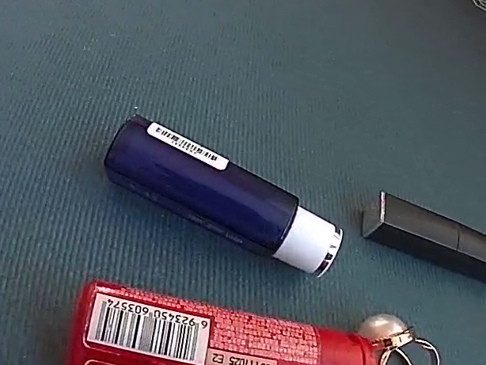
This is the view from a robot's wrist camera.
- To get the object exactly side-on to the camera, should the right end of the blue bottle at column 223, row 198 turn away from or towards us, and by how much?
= Turn it 4° towards us.
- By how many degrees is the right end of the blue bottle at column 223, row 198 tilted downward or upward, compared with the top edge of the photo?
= 27° down.
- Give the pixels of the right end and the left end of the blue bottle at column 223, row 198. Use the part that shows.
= column 335, row 256 and column 112, row 142
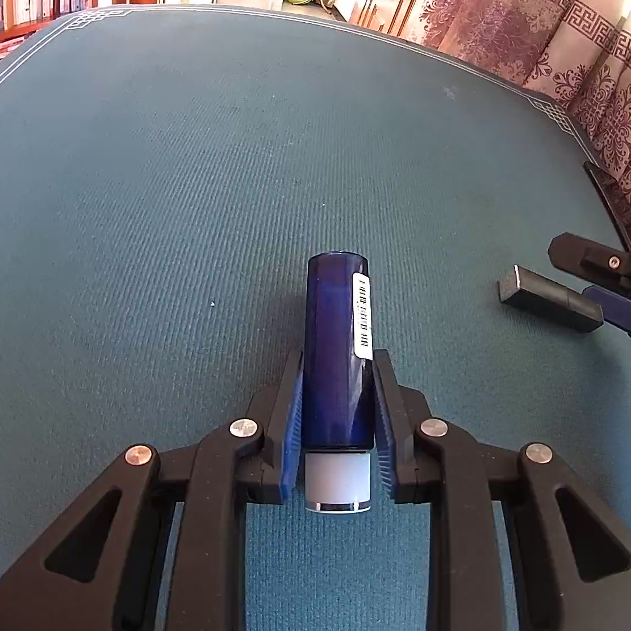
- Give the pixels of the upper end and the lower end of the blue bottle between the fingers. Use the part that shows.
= column 341, row 251 and column 336, row 513
